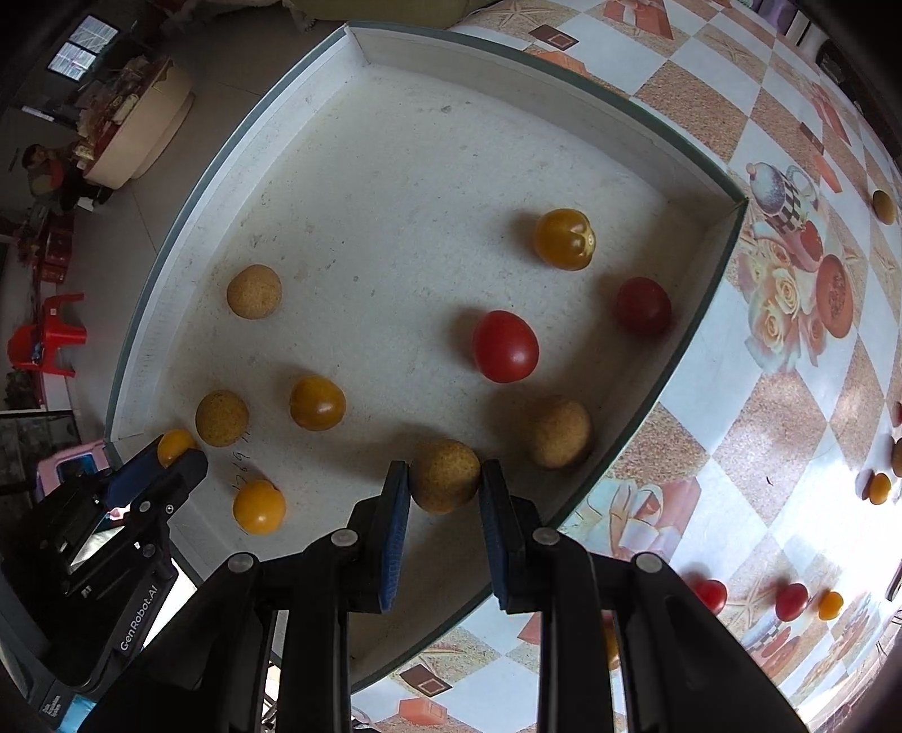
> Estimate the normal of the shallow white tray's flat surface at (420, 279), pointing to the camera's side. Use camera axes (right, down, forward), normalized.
[-0.16, -0.03, -0.99]
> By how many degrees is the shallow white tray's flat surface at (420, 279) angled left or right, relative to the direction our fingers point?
Left by 11°.
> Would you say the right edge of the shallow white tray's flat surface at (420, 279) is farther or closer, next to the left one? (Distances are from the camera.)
Closer.
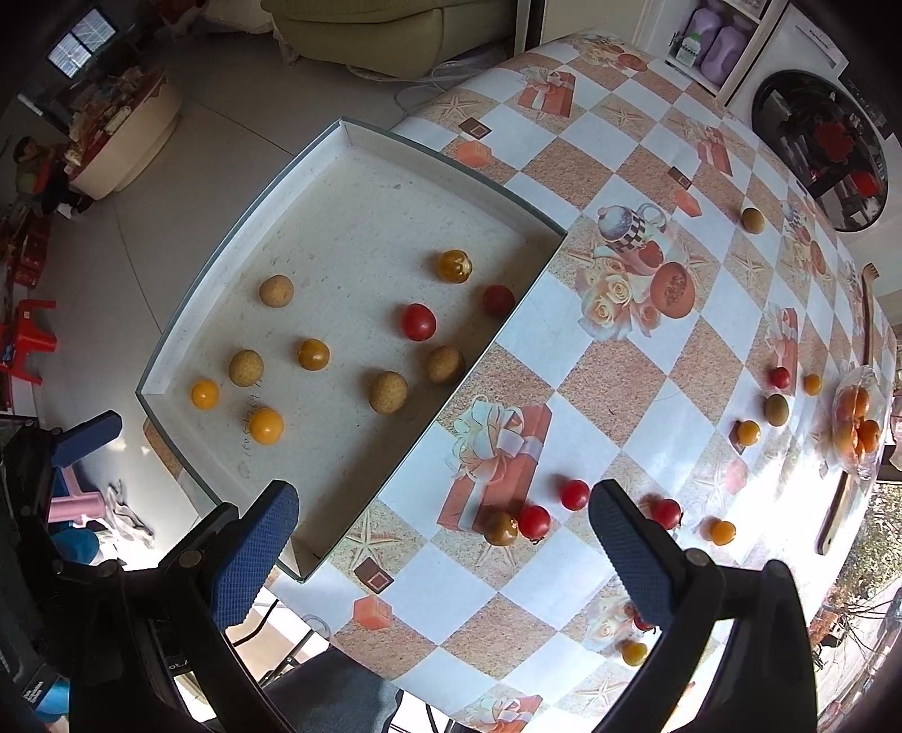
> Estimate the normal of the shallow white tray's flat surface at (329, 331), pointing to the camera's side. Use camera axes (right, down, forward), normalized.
[-0.02, -0.14, -0.99]
